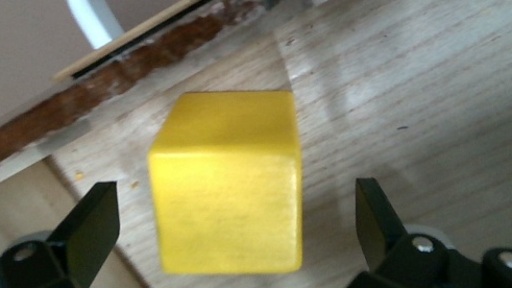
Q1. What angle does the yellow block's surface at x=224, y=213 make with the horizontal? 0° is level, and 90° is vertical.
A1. 3°

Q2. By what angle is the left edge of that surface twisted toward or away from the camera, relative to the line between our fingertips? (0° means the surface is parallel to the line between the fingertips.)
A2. 3° away from the camera

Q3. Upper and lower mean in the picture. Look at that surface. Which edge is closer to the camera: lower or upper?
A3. The upper edge

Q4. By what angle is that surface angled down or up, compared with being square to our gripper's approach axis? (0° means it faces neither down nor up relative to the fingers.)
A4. 6° down

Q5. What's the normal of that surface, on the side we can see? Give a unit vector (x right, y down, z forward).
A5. (-0.06, 0.45, -0.89)

